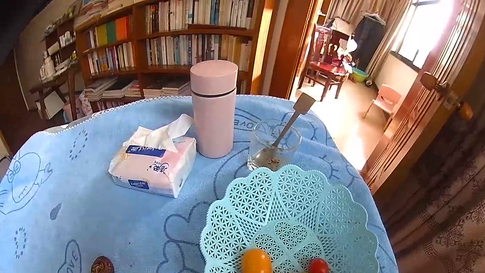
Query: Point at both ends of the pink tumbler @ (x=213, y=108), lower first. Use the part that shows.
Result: (x=214, y=158) and (x=215, y=60)
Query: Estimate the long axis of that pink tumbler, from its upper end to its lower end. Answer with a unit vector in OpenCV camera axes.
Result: [-0.08, 0.74, 0.67]
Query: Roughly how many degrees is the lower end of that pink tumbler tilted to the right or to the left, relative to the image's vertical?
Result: 0°
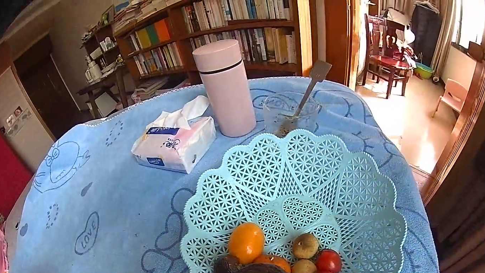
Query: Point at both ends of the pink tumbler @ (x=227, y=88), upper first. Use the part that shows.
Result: (x=214, y=41) and (x=240, y=136)
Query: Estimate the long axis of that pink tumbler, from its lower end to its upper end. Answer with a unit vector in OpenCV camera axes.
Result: [-0.19, -0.74, -0.64]
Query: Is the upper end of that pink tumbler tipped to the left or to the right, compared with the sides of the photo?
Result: left
